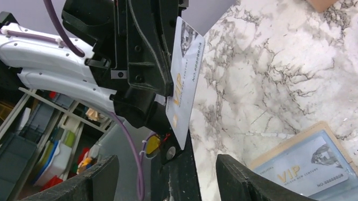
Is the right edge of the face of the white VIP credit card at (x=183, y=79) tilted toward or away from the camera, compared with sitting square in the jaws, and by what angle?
72 degrees toward the camera
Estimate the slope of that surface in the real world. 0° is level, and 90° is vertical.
34 degrees
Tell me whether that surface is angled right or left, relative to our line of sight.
left
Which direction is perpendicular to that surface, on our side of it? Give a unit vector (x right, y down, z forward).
(-0.95, 0.03, -0.32)
